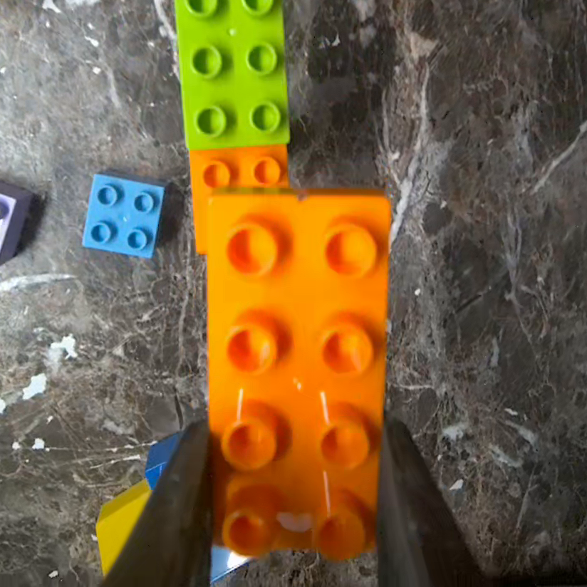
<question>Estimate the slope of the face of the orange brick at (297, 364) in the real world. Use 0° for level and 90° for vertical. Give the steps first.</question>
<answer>Normal (right, down, forward): x=0.02, y=0.31, z=-0.95
Up: x=0.14, y=0.32, z=-0.94
Result: 7 degrees</answer>
